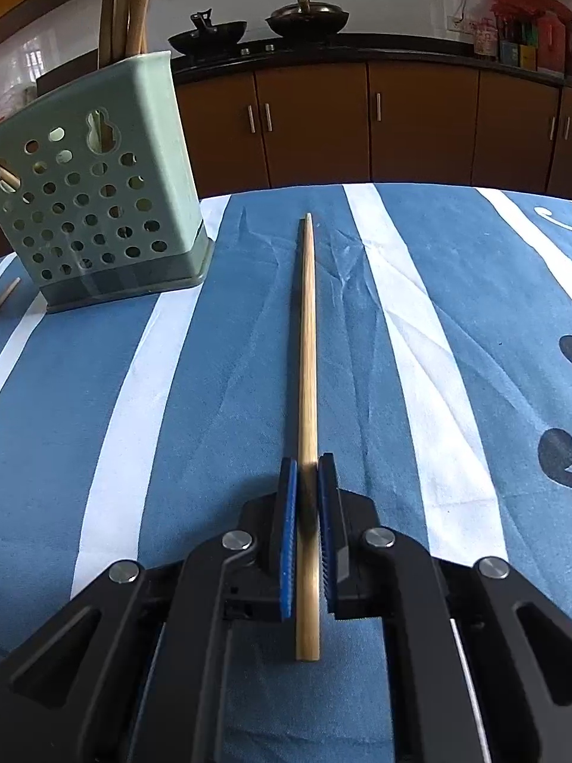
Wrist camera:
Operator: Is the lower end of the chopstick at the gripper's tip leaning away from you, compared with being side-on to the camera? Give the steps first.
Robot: Ends: lower (307, 660); upper (308, 213)
Axis, upper to lower (right, down, forward): x=-0.04, y=0.79, z=-0.62
Result: no
